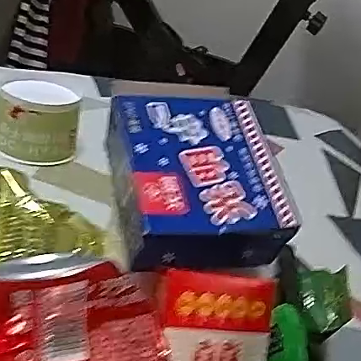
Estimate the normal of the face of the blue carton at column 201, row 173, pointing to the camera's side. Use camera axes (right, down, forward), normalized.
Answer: (0.28, -0.58, -0.76)
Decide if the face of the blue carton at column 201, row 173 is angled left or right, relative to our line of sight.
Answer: right
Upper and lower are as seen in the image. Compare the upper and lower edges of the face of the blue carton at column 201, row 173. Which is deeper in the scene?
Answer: upper
